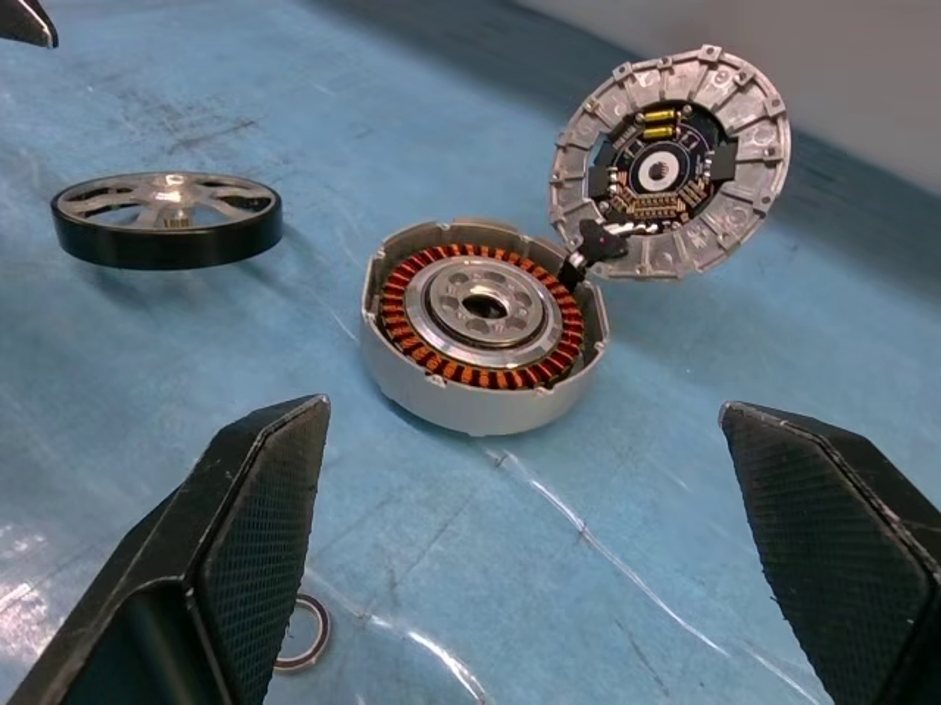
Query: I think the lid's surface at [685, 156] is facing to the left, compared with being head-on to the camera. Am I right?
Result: Yes
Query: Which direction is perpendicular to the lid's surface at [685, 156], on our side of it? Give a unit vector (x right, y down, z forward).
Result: (-0.54, -0.04, -0.84)
